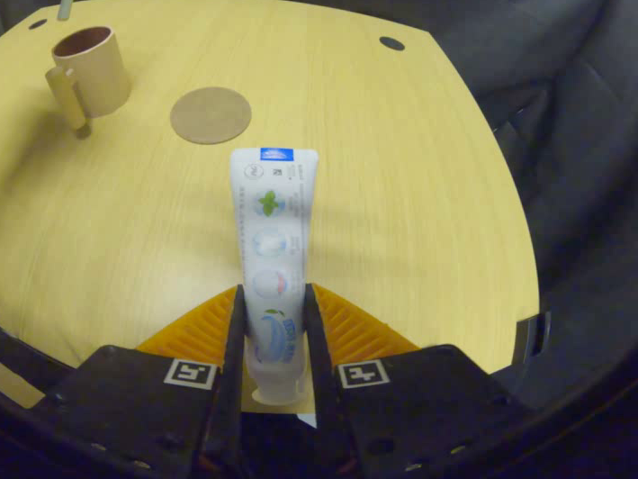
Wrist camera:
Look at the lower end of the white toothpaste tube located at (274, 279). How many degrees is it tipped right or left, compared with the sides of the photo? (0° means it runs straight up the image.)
2° right
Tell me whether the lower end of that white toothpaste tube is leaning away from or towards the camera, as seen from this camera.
away
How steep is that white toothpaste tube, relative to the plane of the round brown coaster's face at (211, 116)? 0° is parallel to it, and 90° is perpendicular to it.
29°
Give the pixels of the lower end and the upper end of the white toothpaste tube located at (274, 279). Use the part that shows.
(279, 405) and (271, 148)
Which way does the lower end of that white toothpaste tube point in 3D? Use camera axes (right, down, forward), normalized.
(0.00, 0.97, 0.25)
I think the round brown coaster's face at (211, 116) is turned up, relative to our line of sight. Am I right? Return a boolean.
true
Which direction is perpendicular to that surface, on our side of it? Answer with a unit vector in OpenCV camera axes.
(0.24, -0.26, -0.93)
